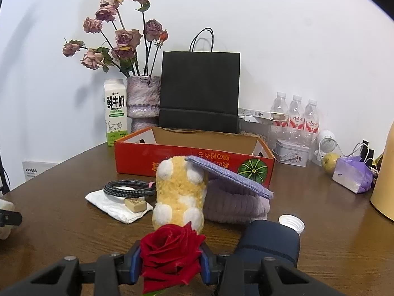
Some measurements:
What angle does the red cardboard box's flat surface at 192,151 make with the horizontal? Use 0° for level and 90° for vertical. 87°.
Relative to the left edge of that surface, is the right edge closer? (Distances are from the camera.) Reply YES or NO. YES
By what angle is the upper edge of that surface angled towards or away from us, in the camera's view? Towards us by 17°.
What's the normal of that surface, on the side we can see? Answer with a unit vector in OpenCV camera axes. (-0.15, 0.28, -0.95)
